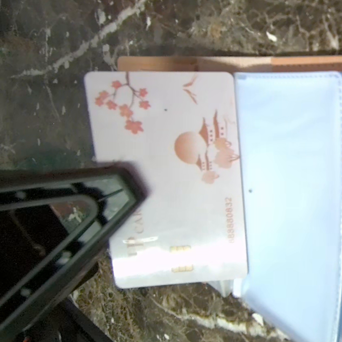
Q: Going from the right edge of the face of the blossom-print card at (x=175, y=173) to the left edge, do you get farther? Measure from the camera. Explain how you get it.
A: Normal (right, down, forward): [-0.58, 0.21, -0.79]
Result: yes
